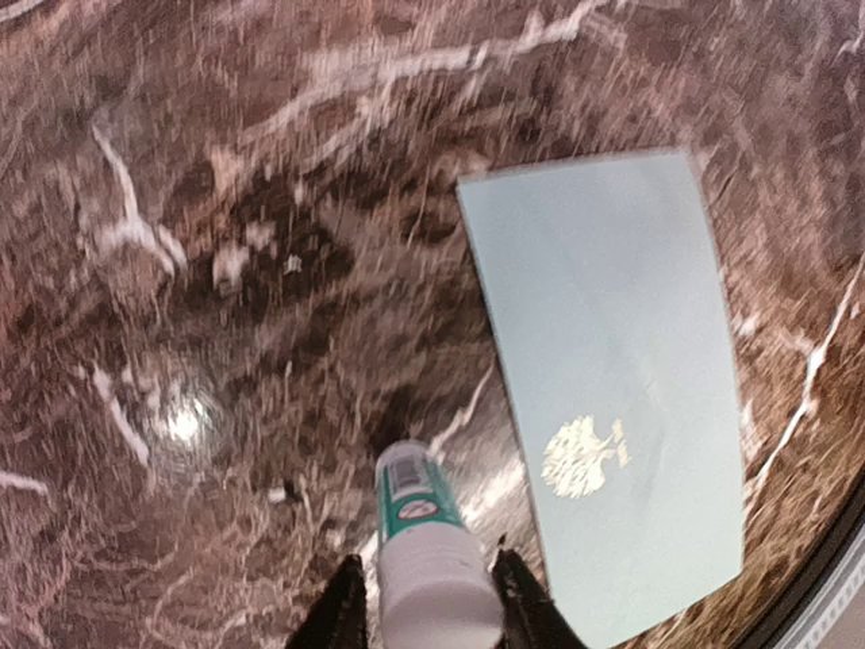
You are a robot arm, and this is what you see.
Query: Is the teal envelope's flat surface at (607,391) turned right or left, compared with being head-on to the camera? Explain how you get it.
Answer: Normal (right, down, forward): x=0.17, y=0.01, z=-0.99
Result: Right.
